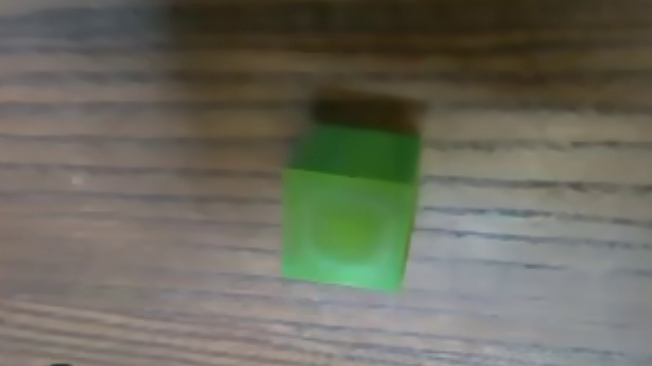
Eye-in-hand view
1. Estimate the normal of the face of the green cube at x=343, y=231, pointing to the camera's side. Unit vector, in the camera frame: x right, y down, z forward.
[-0.18, 0.34, -0.92]
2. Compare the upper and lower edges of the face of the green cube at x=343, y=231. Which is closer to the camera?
the upper edge
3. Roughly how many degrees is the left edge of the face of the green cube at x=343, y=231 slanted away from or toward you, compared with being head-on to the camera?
10 deg away from me
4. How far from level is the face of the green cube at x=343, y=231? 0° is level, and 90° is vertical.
5 deg
